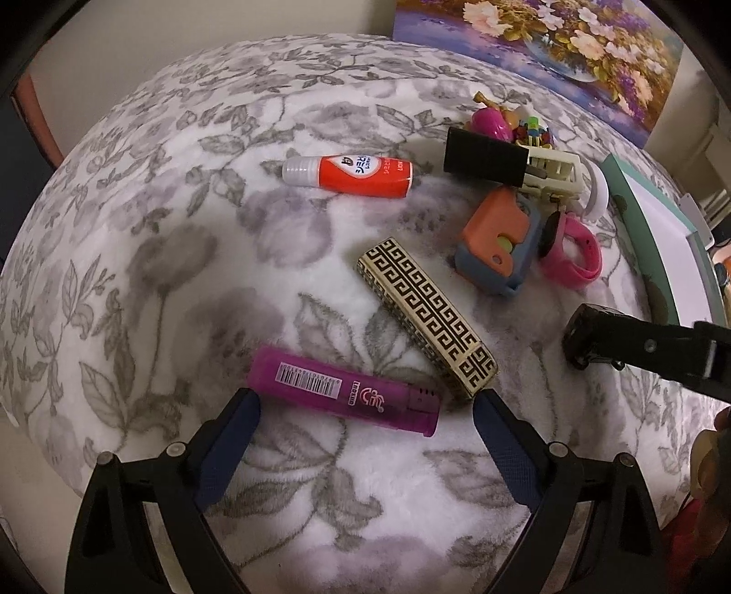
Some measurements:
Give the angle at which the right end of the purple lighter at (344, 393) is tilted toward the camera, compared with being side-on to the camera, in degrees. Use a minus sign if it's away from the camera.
2

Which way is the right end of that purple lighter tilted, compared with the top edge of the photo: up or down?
Down

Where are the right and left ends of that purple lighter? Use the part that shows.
(440, 414) and (250, 366)

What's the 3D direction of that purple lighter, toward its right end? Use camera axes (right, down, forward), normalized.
x=0.97, y=0.24, z=-0.04

